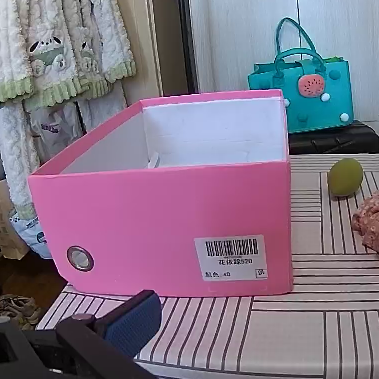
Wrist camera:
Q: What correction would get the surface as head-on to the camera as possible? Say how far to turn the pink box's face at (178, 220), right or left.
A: Turn it right by 16°
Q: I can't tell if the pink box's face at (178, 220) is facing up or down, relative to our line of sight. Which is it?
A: Down
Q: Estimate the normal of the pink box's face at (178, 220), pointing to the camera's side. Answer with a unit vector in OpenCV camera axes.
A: [-0.21, 0.43, -0.88]
